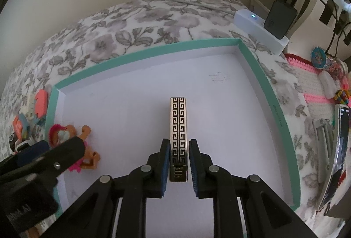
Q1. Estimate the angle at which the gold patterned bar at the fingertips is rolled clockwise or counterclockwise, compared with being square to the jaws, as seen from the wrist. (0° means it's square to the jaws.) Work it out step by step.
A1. Ends: upper (177, 97); lower (179, 181)
Axis, lower to upper (right, down, forward): x=-0.02, y=-0.96, z=0.28
Fingers: x=0.02, y=-0.34, z=0.94
Result: 2 degrees counterclockwise

